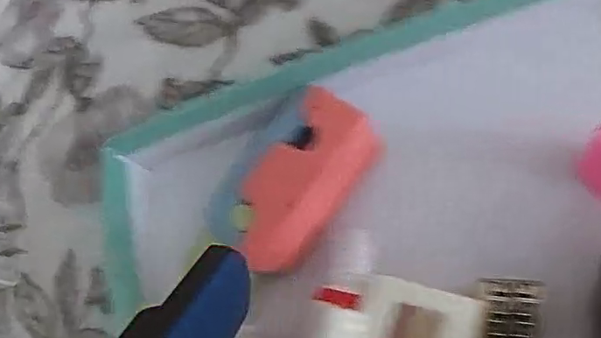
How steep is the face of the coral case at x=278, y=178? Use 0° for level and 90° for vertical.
4 deg.
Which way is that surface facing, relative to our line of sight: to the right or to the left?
To the left.
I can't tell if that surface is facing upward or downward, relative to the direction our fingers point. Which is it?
Upward.
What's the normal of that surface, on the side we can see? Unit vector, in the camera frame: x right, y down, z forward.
x=-0.39, y=-0.32, z=-0.86
